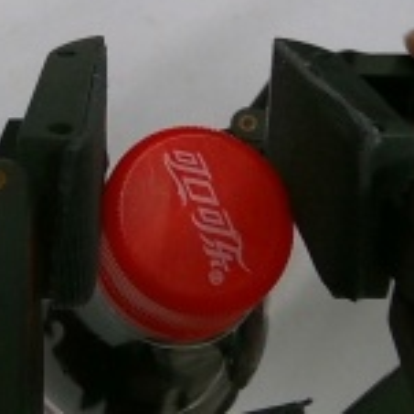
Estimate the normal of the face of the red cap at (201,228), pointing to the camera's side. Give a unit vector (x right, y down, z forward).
x=0.25, y=-0.28, z=-0.93
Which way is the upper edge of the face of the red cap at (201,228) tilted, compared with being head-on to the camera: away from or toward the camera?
away
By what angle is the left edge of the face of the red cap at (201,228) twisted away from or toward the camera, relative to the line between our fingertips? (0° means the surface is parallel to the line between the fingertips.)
toward by 9°
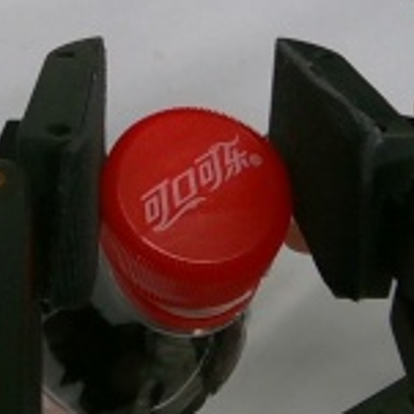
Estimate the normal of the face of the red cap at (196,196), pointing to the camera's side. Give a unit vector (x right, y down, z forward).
x=0.22, y=-0.40, z=-0.89
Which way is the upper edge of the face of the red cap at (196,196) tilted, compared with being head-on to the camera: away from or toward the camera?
away
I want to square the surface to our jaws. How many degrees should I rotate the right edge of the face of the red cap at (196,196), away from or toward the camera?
turn it toward the camera by 8°
